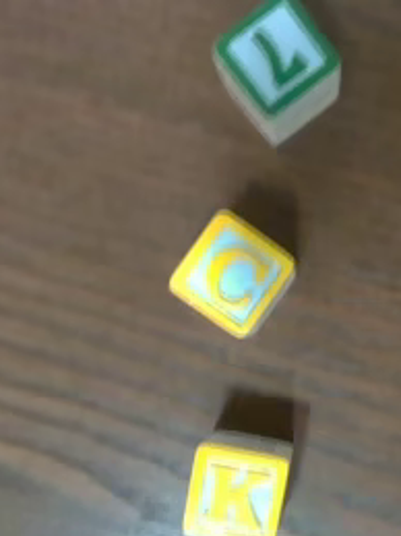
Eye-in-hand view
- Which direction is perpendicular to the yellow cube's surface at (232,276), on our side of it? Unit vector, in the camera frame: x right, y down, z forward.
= [-0.18, -0.07, -0.98]
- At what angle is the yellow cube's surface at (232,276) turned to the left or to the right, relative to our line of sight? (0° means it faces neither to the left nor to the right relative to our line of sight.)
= 8° left
